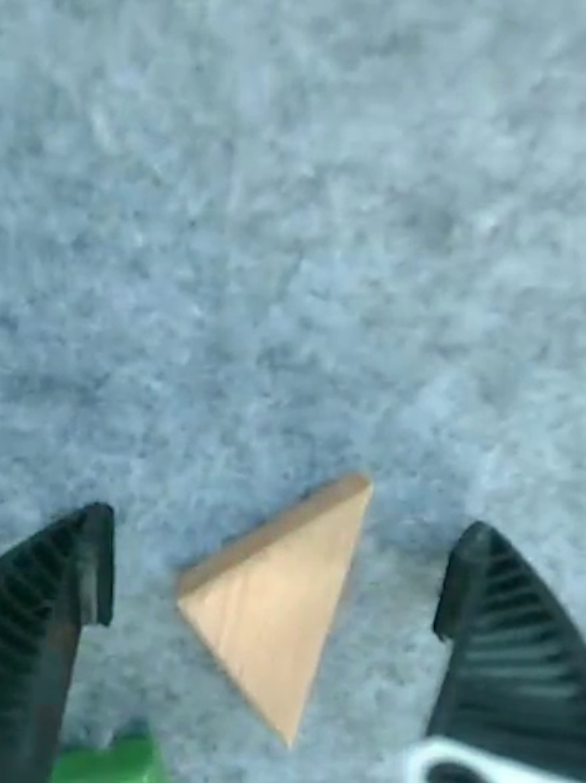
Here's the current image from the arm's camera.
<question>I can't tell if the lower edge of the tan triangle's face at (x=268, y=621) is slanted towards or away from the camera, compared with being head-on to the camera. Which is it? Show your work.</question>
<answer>Normal (right, down, forward): [0.19, 0.27, -0.94]
Result: Away from the camera</answer>
